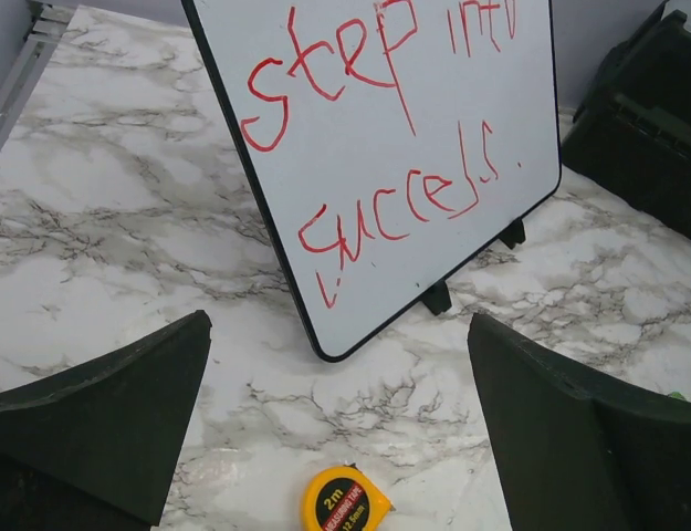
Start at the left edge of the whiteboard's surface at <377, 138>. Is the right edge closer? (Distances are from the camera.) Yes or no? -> No.
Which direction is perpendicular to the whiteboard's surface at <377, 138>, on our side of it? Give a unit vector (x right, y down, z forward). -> [0.63, 0.17, -0.76]
